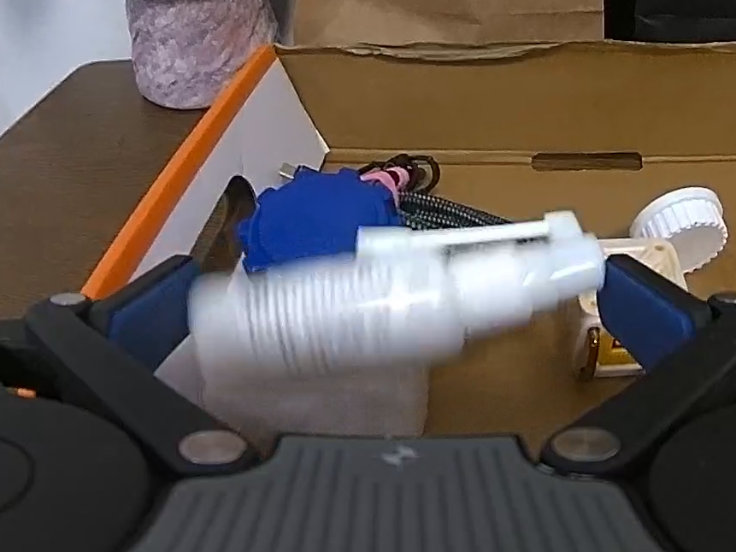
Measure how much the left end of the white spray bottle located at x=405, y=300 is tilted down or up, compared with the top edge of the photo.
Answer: Down by 13 degrees
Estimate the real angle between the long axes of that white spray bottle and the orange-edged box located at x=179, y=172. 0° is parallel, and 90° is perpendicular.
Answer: 64 degrees
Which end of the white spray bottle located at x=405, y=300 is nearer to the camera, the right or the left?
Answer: Left
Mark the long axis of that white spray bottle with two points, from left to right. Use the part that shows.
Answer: x=191, y=343 and x=616, y=242
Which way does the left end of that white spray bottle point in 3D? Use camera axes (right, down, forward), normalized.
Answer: x=-0.96, y=0.21, z=-0.19
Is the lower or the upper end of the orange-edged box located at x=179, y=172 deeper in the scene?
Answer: Upper
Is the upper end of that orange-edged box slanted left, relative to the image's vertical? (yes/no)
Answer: No
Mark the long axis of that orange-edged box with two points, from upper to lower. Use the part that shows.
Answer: x=270, y=46 and x=93, y=301
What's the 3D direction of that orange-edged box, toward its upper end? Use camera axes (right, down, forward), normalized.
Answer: x=0.17, y=-0.70, z=0.70
